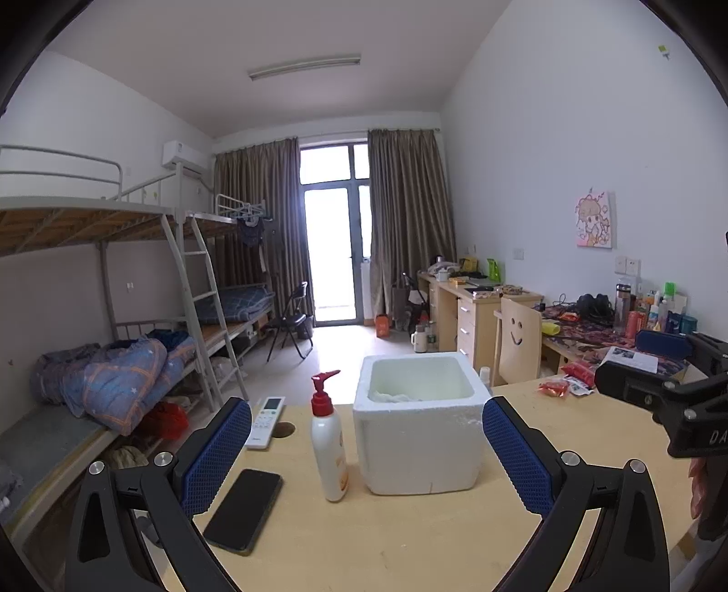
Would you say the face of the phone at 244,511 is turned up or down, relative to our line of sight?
up

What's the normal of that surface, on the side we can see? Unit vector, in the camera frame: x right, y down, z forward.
x=-0.04, y=-0.98, z=-0.18

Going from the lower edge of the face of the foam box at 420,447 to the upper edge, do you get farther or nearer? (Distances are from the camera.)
nearer

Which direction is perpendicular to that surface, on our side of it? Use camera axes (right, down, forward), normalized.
x=-0.09, y=0.17, z=-0.98

